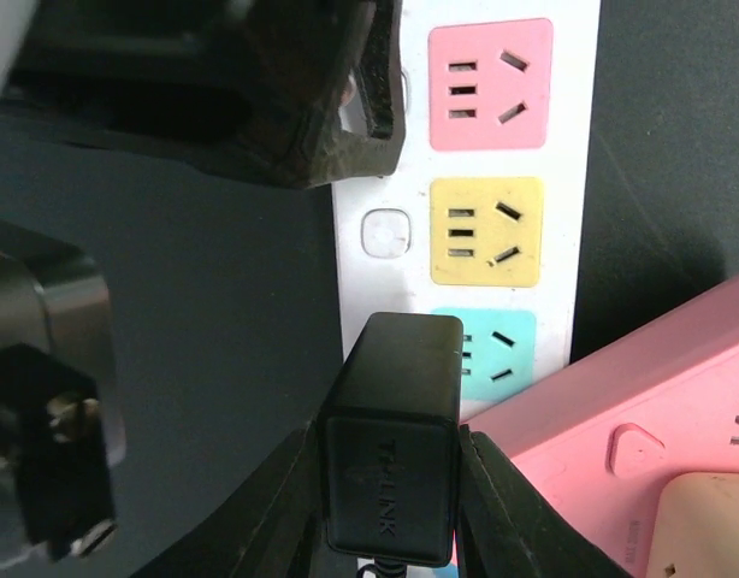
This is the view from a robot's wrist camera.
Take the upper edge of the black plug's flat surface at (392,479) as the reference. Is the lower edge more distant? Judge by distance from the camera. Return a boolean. True
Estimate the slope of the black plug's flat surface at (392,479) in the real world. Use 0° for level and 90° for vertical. 2 deg.
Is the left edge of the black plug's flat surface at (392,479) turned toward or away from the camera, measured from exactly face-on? Away.
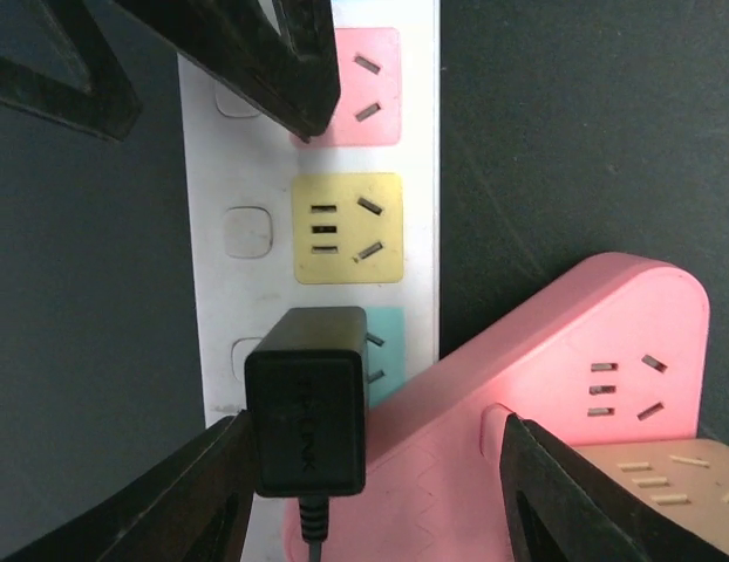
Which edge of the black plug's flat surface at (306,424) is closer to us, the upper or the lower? The upper edge.
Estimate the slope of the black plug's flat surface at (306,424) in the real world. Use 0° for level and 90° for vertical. 19 deg.
